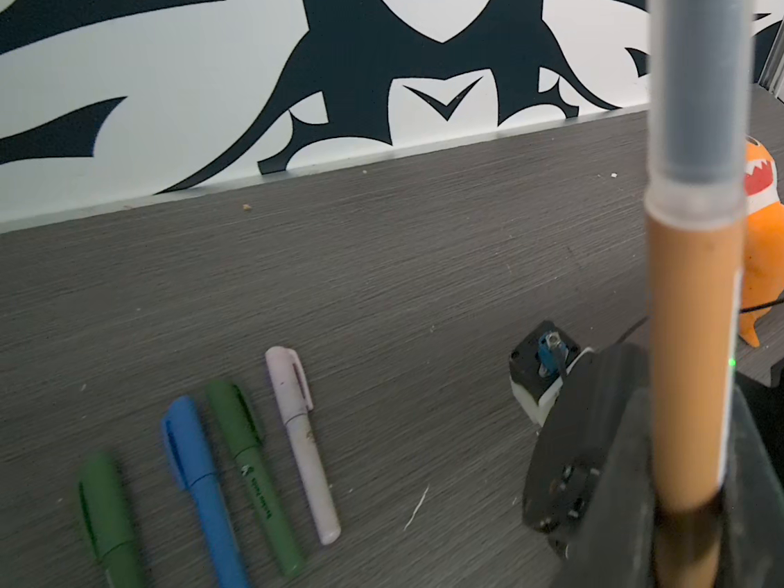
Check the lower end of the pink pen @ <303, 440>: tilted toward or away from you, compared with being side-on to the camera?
Toward.
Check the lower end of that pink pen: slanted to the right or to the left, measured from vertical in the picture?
Right.
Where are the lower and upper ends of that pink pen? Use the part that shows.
<330, 543> and <278, 344>
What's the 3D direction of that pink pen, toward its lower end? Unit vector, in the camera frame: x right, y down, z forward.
[0.34, 0.74, -0.59]
